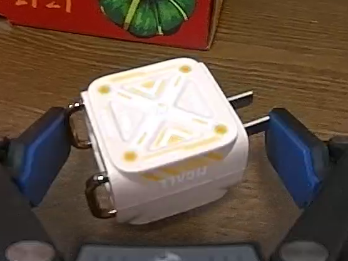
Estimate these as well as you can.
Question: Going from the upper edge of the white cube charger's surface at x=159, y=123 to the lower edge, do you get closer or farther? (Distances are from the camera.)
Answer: closer

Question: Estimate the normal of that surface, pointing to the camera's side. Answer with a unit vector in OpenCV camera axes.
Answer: [0.01, -0.65, -0.76]

